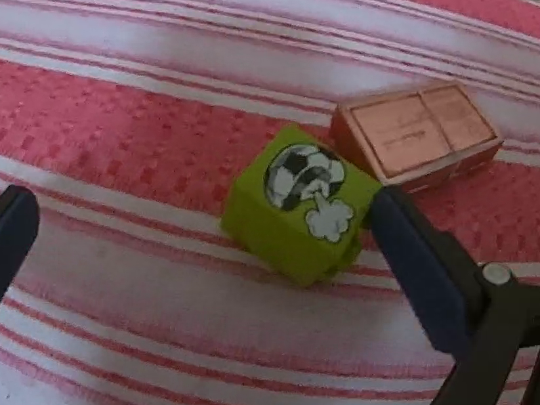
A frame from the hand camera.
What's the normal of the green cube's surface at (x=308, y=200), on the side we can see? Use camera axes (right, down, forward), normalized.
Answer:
(0.16, -0.36, -0.92)
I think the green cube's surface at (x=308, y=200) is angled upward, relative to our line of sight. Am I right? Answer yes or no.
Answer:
yes
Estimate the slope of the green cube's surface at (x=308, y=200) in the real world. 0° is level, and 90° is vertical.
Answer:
5 degrees
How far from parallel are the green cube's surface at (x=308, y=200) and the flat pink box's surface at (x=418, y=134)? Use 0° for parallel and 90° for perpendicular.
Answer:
6 degrees
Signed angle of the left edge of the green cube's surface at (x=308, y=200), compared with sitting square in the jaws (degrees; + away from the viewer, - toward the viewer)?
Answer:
0
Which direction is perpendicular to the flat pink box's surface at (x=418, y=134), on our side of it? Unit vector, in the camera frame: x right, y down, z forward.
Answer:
(0.15, -0.46, -0.88)
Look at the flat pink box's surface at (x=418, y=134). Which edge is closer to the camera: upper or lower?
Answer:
lower
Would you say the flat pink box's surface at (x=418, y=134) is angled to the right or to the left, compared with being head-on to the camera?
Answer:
right
